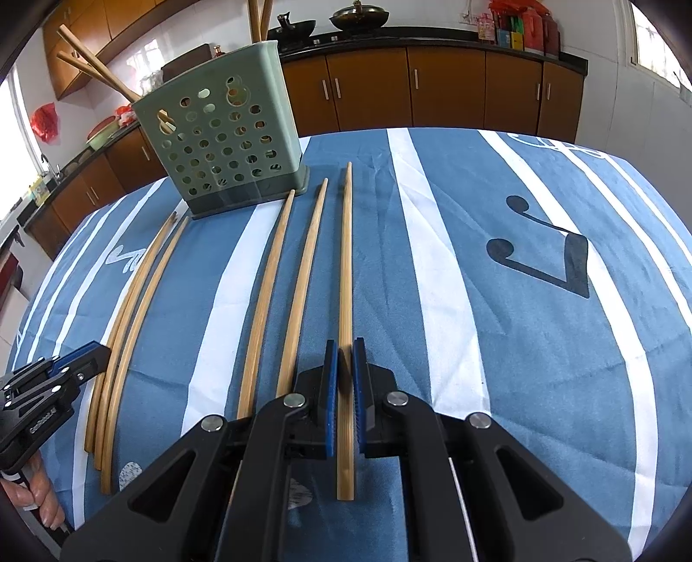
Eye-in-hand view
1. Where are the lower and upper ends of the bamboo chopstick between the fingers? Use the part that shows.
(344, 500) and (348, 162)
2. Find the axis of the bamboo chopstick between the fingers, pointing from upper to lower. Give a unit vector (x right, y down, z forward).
x=-0.01, y=0.78, z=-0.63
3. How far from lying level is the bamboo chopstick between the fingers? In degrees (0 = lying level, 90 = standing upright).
0°
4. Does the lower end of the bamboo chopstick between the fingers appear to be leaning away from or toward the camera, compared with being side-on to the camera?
toward
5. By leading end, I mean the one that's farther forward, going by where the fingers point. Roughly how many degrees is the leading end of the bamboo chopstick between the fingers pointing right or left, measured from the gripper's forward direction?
right by 1°
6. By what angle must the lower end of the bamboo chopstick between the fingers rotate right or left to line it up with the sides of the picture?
turn it right by 1°
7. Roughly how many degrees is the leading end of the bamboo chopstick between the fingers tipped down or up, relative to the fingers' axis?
up by 36°
